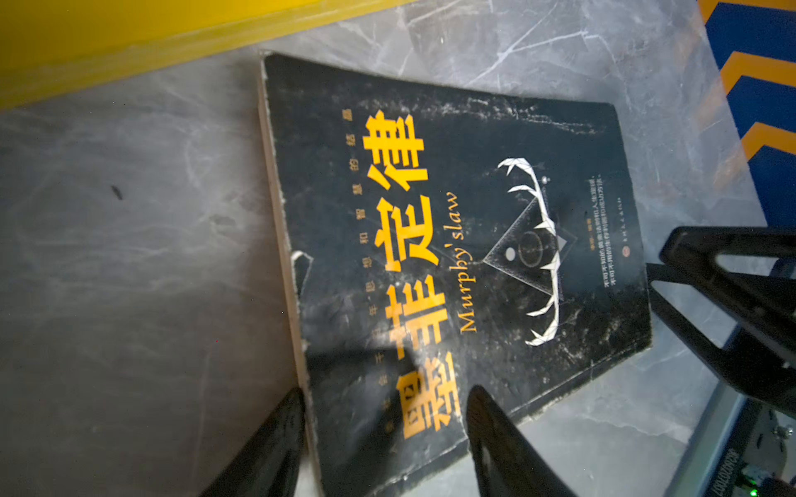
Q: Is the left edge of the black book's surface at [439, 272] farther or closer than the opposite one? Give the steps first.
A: Normal (right, down, forward): x=0.47, y=-0.06, z=-0.88
Result: Closer.
